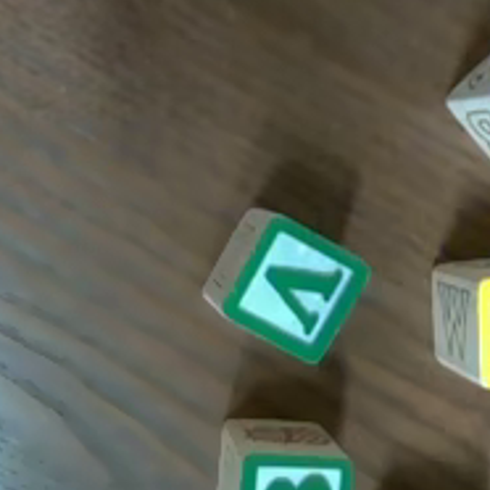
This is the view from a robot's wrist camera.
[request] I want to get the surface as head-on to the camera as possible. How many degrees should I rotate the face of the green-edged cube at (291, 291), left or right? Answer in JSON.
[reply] {"turn": "left", "degrees": 14}
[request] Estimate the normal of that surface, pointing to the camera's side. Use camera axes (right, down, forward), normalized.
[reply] x=0.19, y=0.10, z=-0.98
